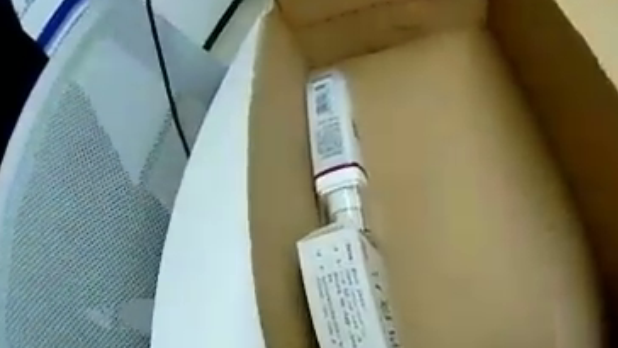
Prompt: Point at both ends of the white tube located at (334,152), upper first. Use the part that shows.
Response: (325,72) and (348,231)

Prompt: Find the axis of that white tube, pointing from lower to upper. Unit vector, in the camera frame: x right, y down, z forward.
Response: [-0.12, -0.87, 0.47]

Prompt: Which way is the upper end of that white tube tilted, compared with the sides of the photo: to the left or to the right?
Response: Left

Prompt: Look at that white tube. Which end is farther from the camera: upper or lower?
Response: Upper

